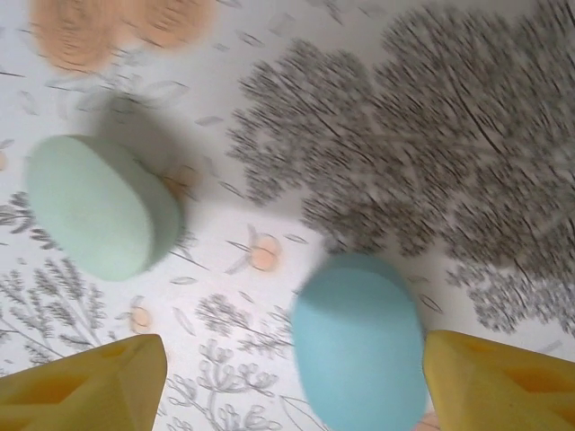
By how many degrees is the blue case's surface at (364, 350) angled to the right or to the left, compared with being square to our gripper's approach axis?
To the left by 17 degrees
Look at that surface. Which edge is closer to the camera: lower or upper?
The upper edge
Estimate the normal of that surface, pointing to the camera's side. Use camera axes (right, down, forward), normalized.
[-0.29, 0.15, -0.95]
